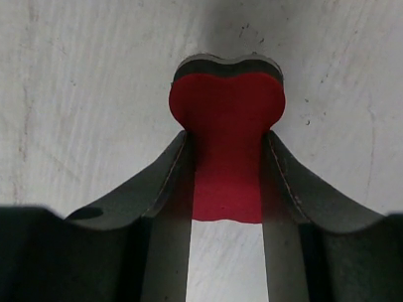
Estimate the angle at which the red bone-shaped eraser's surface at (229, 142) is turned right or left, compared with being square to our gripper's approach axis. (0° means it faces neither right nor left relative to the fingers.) 1 deg left.
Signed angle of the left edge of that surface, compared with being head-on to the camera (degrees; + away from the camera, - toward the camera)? 1
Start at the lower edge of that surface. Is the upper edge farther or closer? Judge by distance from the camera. Closer.
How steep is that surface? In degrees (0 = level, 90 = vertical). 6 deg.
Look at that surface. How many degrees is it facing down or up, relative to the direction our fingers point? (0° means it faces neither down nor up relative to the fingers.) 21 deg up.
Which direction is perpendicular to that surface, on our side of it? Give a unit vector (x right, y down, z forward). (-0.08, 0.62, -0.78)
